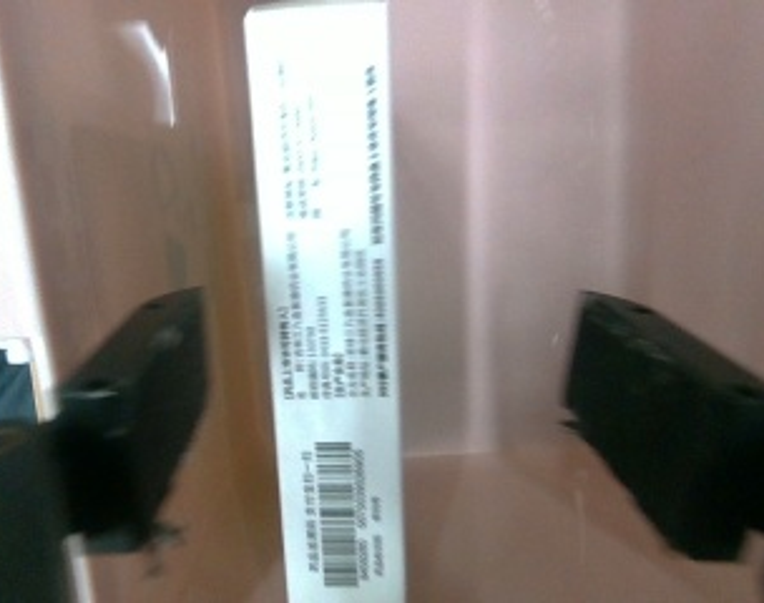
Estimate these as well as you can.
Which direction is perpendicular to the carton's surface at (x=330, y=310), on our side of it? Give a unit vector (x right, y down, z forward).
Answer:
(0.03, 0.18, -0.98)
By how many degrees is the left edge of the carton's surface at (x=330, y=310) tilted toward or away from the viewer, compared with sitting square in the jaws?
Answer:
4° away.
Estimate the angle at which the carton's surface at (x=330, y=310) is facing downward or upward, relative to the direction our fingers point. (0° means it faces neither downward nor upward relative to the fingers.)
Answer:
7° up.
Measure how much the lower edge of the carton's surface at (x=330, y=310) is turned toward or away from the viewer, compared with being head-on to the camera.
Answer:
11° away.
